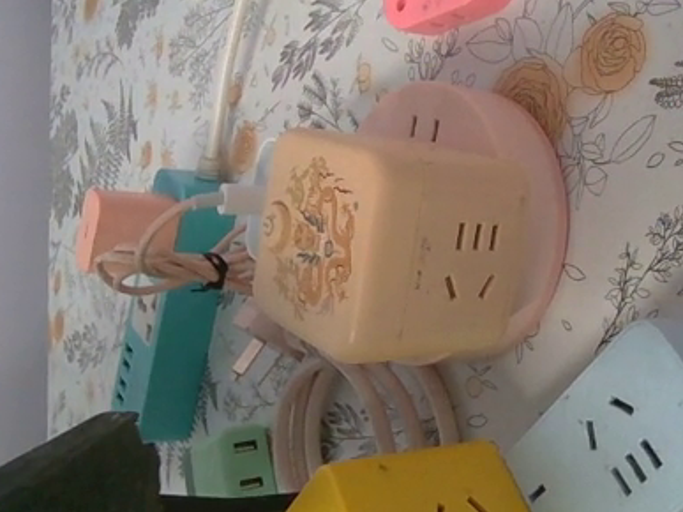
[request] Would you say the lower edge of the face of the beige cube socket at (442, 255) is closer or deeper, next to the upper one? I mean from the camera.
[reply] Deeper.
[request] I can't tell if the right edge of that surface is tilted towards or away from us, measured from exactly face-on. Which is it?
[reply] Away from us.
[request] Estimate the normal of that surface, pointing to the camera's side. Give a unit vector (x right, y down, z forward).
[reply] x=0.53, y=0.26, z=-0.80
